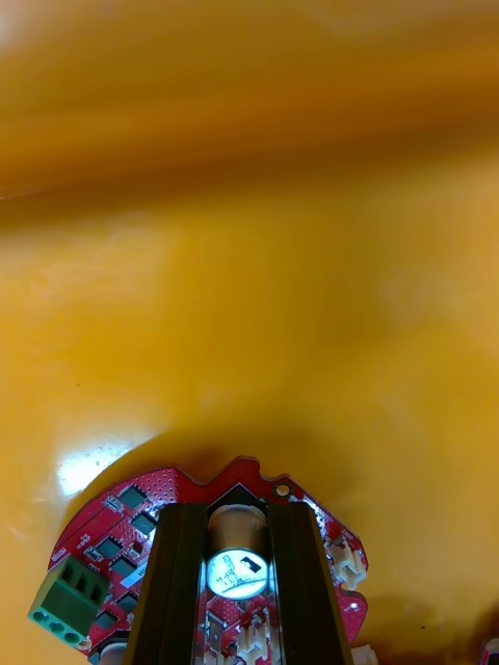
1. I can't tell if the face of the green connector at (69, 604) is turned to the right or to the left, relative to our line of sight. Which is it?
To the right.
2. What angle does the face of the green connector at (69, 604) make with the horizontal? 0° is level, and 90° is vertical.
61°.
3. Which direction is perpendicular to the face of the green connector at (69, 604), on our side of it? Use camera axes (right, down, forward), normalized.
x=0.73, y=-0.37, z=-0.57
